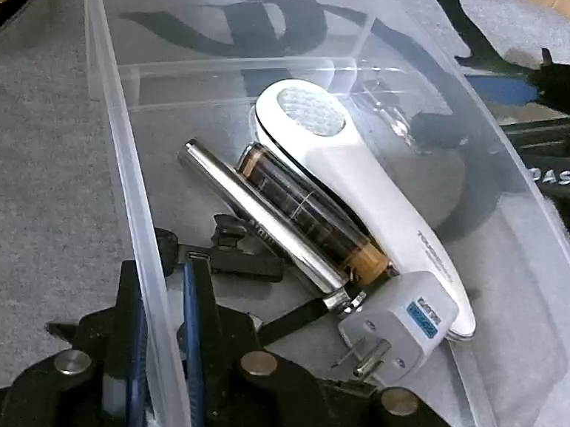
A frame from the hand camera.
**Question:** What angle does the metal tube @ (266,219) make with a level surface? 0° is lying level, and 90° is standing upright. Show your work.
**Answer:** Ends: right (345,295); left (186,144)
Axis, left to right (right, down, forward): x=0.72, y=0.67, z=-0.15
Up: x=0.26, y=-0.50, z=-0.83
Result: 1 degree

